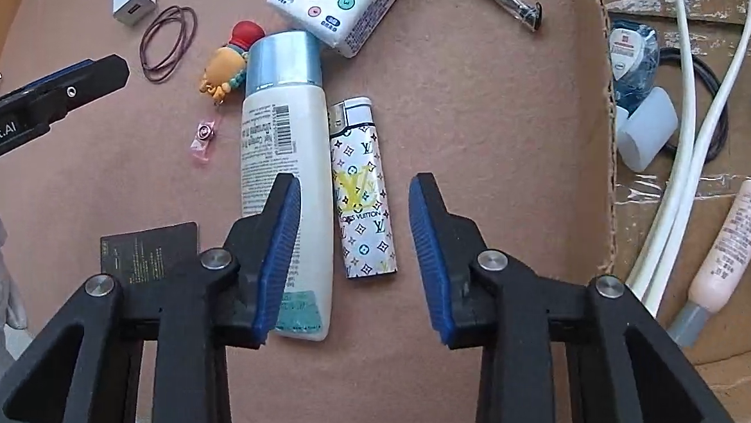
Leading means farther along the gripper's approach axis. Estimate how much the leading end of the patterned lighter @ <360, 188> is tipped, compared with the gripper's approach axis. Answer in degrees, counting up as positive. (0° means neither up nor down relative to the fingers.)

50

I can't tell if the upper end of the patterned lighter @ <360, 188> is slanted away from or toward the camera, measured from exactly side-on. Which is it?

away from the camera

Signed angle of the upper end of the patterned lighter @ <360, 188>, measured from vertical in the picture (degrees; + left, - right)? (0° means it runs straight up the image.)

9

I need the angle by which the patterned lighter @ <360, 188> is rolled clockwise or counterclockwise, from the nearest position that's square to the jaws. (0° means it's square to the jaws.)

11° counterclockwise

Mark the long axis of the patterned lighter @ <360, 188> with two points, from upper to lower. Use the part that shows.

<347, 98> and <374, 277>

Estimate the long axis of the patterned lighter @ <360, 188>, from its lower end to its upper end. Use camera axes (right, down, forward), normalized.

(-0.15, -0.98, 0.10)

